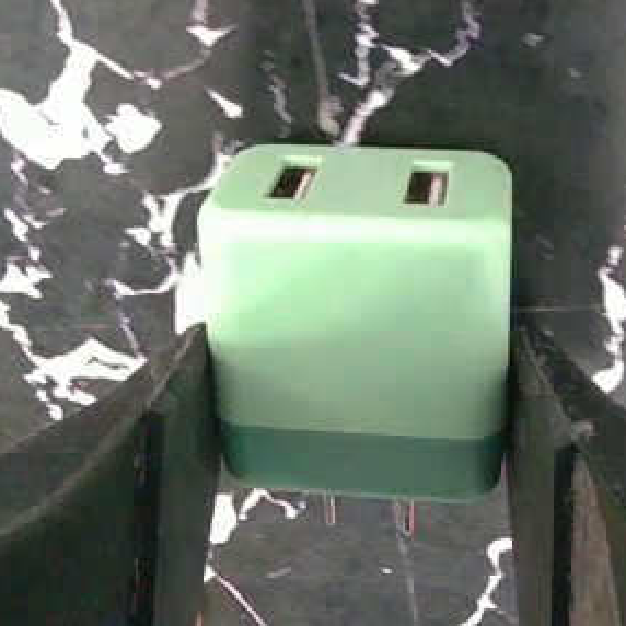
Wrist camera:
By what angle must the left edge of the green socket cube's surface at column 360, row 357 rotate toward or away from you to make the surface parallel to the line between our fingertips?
turn it 2 degrees toward me
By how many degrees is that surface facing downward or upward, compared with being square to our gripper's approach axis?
24 degrees upward
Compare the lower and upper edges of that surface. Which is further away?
the lower edge
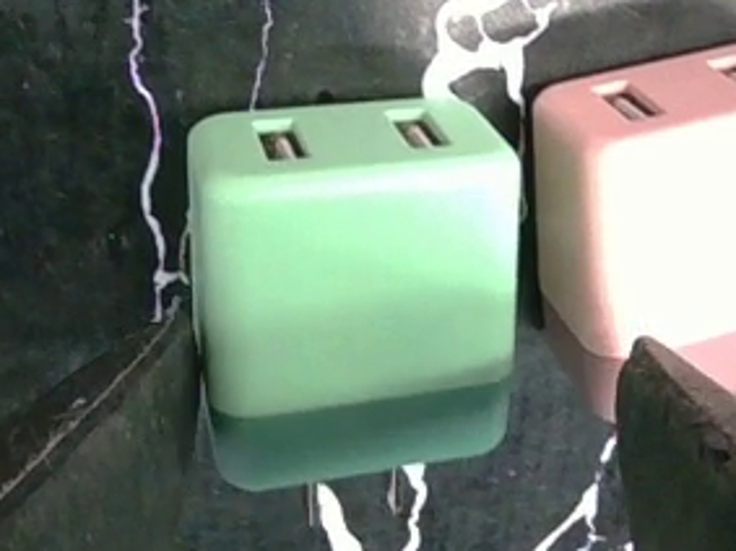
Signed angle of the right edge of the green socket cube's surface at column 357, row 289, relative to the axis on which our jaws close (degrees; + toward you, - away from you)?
-16
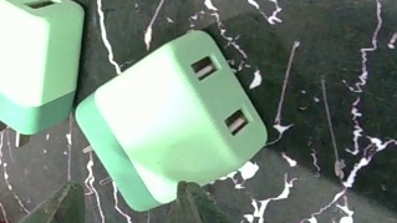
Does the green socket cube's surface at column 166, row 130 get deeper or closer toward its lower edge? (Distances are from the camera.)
deeper
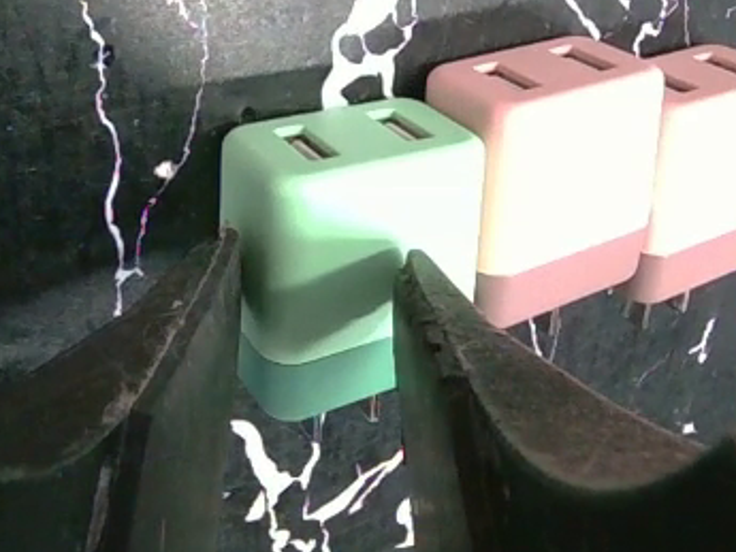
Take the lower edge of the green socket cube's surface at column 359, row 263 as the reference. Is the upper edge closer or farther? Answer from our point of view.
closer
